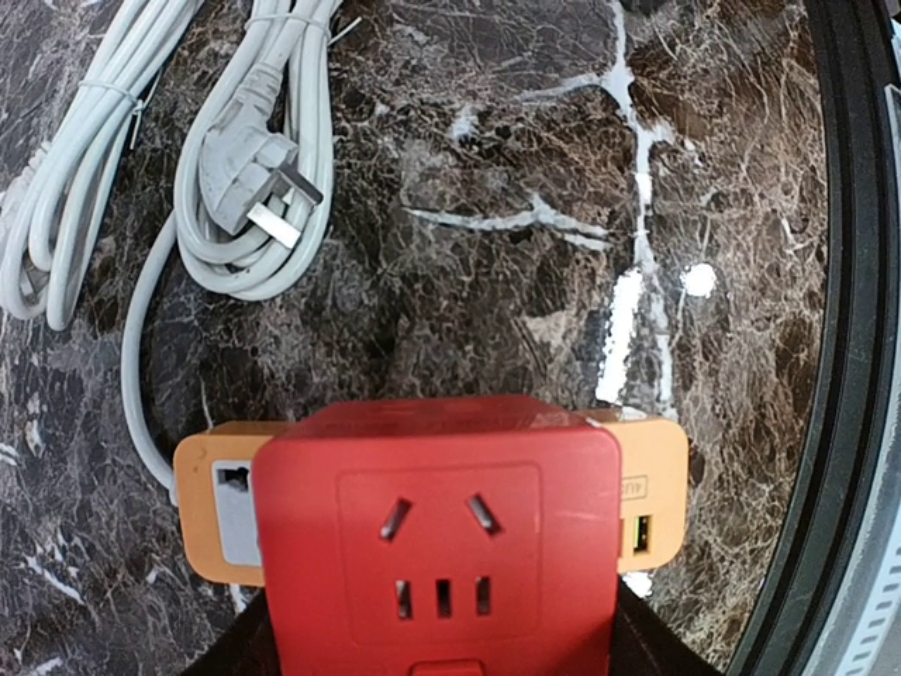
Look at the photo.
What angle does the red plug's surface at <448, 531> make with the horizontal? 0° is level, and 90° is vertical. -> 2 deg.
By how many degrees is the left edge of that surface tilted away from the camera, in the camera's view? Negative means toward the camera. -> -3
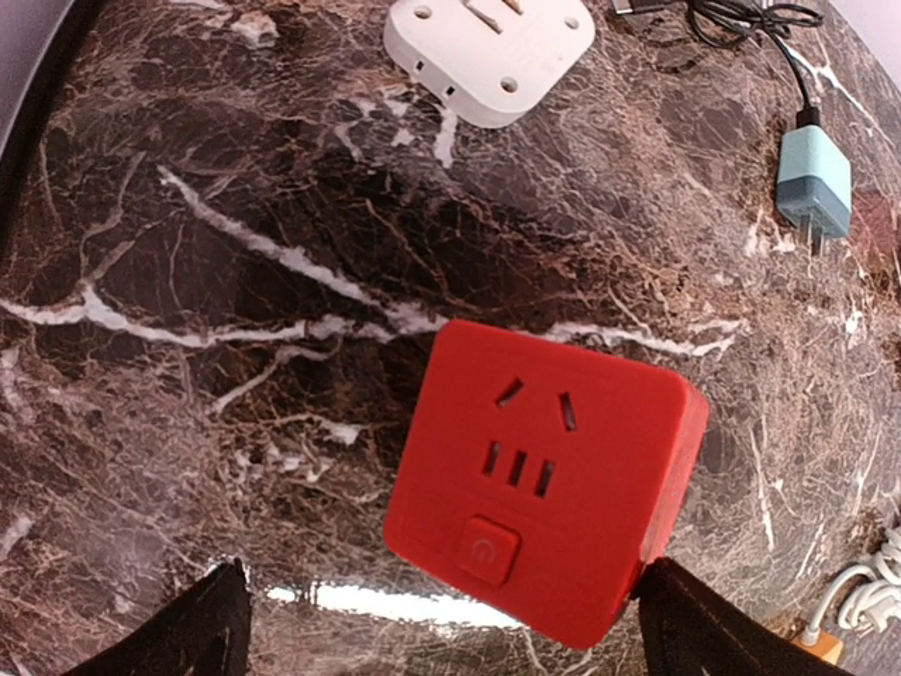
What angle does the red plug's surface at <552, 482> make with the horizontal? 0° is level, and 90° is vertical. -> 52 deg.
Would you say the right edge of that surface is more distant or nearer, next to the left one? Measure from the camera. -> Nearer.
